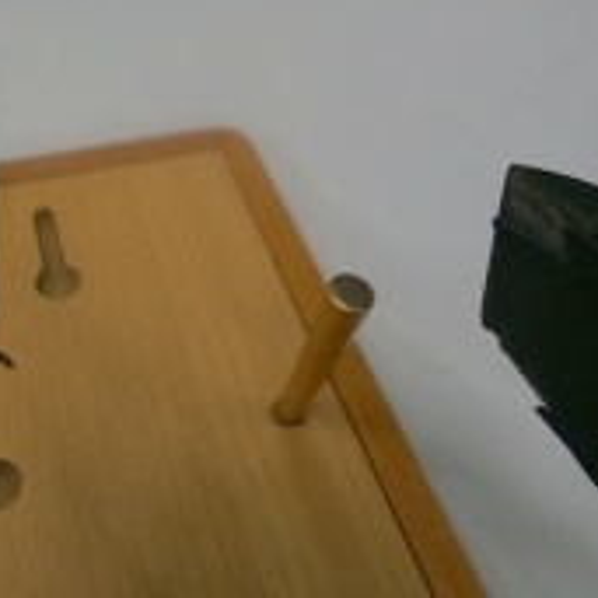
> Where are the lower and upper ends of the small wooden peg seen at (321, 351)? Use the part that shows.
(281, 425) and (360, 278)
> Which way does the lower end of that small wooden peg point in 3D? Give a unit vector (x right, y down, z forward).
(-0.27, 0.58, 0.77)
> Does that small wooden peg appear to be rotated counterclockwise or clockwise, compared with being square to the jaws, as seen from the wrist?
clockwise
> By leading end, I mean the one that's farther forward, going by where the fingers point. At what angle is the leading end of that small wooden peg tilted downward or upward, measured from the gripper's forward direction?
63 deg downward
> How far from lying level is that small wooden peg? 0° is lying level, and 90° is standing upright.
83 deg
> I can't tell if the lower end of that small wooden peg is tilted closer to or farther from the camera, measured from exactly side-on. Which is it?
farther from the camera
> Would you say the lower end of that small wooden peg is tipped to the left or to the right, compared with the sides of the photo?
to the left
